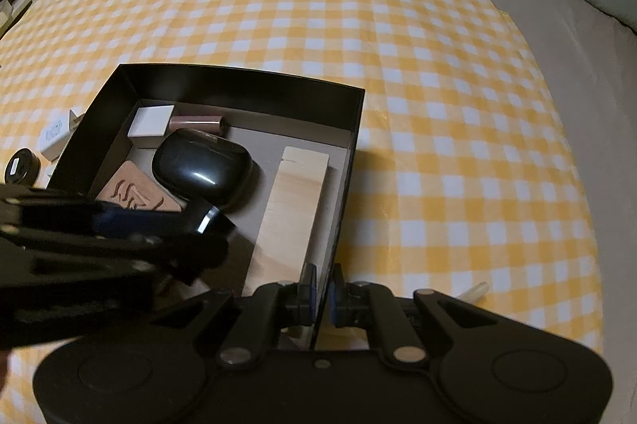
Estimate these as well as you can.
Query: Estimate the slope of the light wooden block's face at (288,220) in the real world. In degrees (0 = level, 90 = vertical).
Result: 2 degrees.
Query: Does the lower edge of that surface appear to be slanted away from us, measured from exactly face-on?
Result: No.
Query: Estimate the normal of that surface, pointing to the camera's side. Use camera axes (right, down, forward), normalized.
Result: [0.02, -0.33, -0.94]
